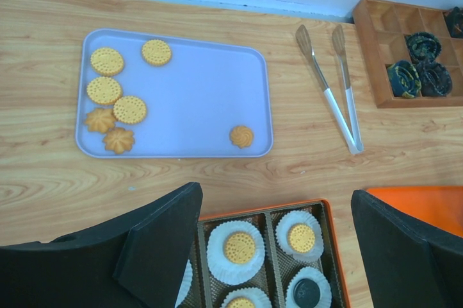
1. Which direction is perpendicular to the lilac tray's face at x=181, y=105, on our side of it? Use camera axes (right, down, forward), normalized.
[0.19, -0.26, -0.95]
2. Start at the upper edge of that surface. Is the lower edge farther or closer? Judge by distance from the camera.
Closer
